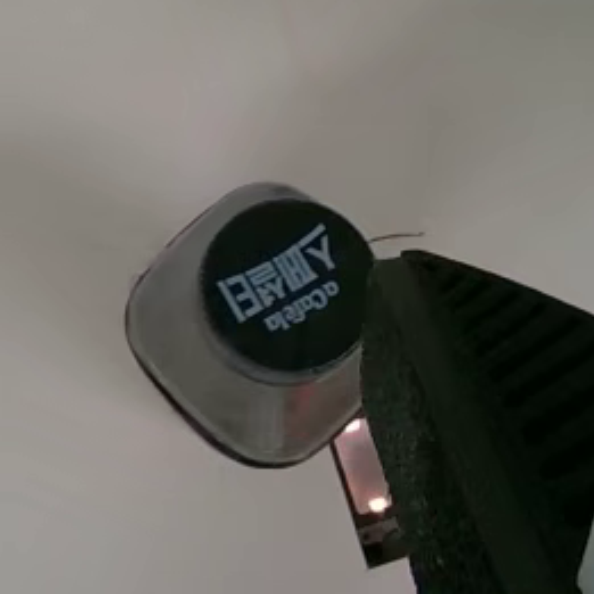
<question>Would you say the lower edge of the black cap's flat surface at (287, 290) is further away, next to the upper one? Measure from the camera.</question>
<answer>No</answer>
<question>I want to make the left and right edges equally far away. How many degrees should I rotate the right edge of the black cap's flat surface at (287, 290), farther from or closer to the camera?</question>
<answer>Turn it closer to the camera by 5°</answer>
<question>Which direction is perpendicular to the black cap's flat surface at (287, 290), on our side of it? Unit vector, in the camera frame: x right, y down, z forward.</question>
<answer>[0.10, -0.17, -0.98]</answer>
